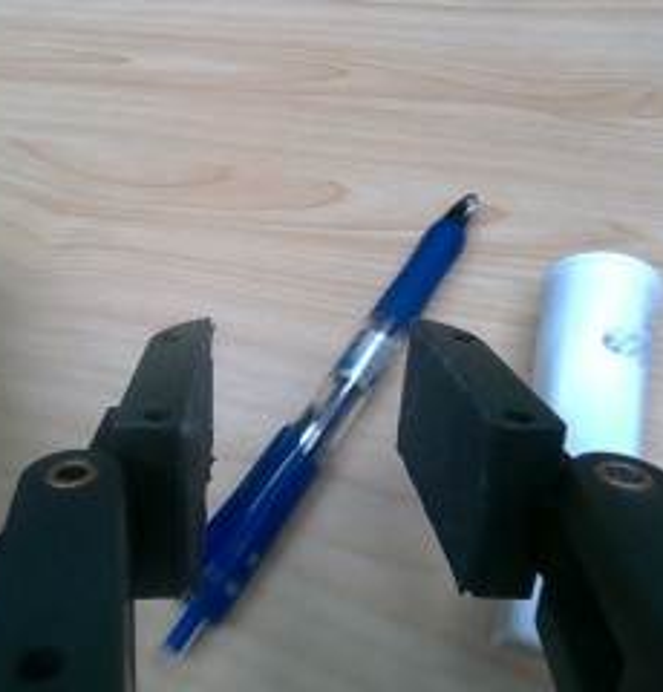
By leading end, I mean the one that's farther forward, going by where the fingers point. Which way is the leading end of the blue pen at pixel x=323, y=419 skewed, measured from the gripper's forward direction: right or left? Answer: right
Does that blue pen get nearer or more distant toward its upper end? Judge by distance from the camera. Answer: more distant
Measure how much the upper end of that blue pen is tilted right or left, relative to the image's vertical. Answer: right by 34 deg
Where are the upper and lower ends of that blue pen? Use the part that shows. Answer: x=475, y=195 and x=166, y=649
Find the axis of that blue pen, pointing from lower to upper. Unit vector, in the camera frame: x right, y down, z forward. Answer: [0.52, -0.74, 0.44]
